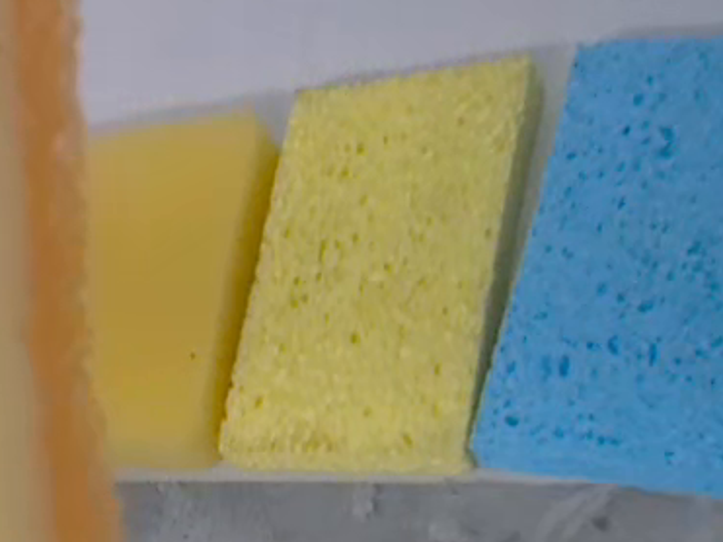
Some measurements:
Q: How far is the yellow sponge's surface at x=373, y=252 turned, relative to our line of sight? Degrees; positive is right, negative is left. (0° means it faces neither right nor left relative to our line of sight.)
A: -21
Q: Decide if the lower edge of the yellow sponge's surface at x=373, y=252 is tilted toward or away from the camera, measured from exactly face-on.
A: toward the camera
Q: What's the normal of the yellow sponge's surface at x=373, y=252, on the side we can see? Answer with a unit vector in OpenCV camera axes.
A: (-0.32, -0.47, -0.82)
